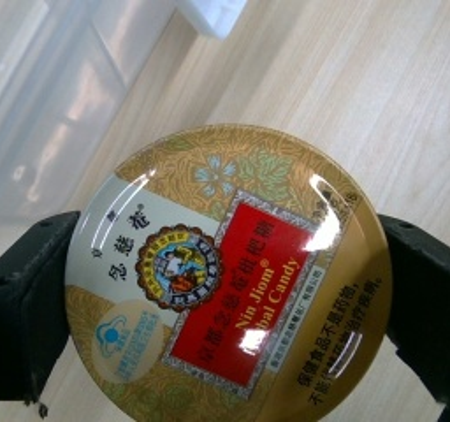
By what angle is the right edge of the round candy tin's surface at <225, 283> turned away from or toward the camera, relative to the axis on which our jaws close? Toward by 2°.
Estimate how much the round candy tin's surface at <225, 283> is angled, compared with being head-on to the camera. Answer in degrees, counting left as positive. -4
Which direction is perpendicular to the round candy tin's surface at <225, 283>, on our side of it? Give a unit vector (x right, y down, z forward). (0.06, 0.04, -1.00)
